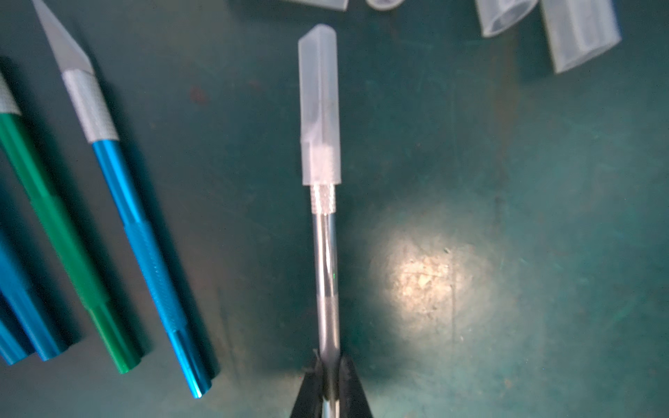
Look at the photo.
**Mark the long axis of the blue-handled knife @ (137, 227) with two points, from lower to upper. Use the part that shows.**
(203, 394) and (48, 1)

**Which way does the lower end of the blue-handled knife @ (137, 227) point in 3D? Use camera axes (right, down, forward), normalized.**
(0.26, 0.96, 0.12)

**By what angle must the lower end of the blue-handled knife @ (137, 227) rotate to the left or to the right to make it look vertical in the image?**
turn it 21° left

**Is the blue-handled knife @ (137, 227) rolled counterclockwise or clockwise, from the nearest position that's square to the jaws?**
CCW

